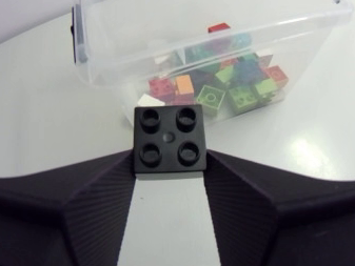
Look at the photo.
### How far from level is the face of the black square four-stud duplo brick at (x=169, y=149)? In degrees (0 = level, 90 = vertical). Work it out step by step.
Normal (right, down, forward): [0.01, -0.32, -0.95]
Up: [-0.03, -0.46, -0.89]
Result: 9°

